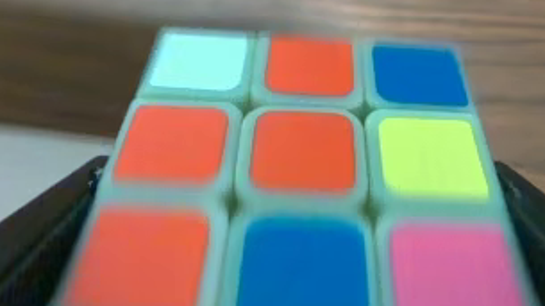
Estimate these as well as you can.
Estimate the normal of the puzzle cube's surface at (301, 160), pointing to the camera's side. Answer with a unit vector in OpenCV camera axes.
(0.02, -0.63, -0.77)
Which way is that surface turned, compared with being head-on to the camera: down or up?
up
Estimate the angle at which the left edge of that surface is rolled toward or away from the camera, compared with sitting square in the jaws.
3 deg toward
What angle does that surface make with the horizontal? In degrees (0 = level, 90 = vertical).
63 deg
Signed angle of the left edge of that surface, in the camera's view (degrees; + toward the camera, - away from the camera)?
4
